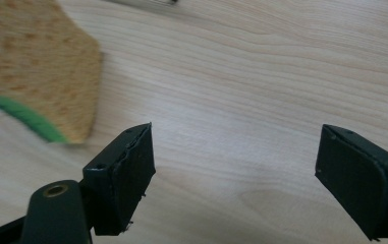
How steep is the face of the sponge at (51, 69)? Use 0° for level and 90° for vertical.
86°.

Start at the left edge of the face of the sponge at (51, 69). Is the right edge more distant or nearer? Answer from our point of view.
More distant.

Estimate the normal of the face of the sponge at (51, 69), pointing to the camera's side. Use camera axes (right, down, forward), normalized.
(0.99, -0.01, -0.14)

